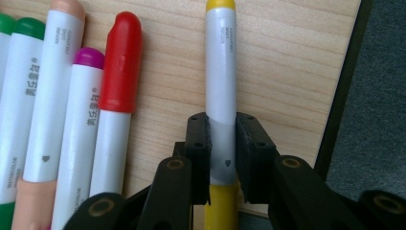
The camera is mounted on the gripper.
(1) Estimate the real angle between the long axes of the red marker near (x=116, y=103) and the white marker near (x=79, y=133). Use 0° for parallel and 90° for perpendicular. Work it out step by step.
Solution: Ends: lower (x=103, y=195); upper (x=129, y=12)
Axis, upper to lower (right, down, forward): [-0.16, 0.98, 0.06]
Other ends: upper (x=91, y=48); lower (x=67, y=228)
Other axis, lower to upper: [0.14, -0.99, -0.02]
Result: 2°.
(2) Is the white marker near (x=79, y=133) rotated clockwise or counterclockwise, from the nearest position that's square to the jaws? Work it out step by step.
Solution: Ends: upper (x=91, y=48); lower (x=67, y=228)
Axis, lower to upper (right, down, forward): [0.14, -0.99, -0.02]
Fingers: [-0.01, -0.31, 0.95]
Result: Clockwise.
